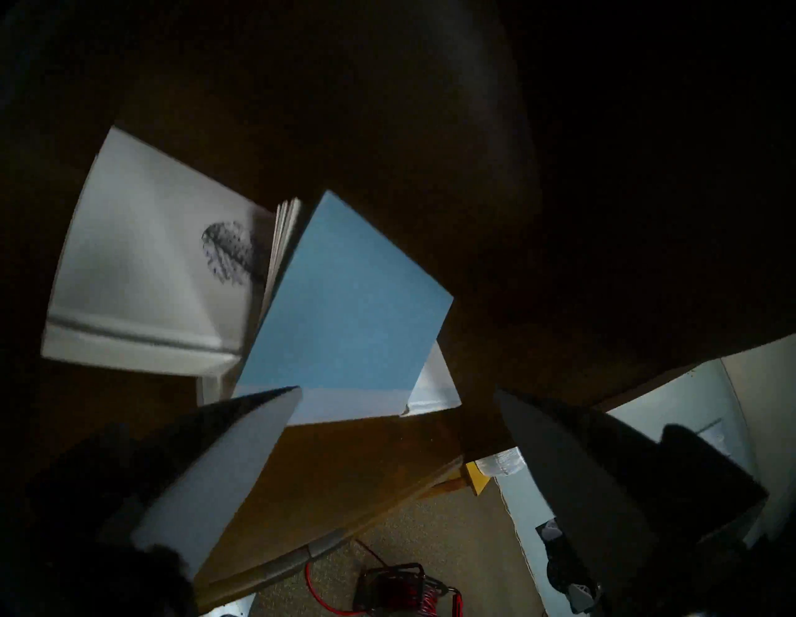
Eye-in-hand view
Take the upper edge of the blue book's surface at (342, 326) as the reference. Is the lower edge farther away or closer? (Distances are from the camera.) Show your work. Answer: Normal (right, down, forward): x=0.77, y=0.37, z=-0.53
Result: farther away
